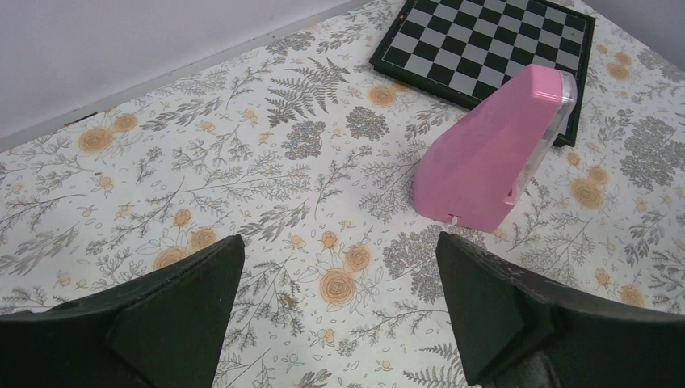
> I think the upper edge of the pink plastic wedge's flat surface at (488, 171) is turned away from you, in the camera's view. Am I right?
no
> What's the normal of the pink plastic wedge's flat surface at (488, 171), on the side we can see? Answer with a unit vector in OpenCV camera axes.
[-0.22, 0.79, -0.57]
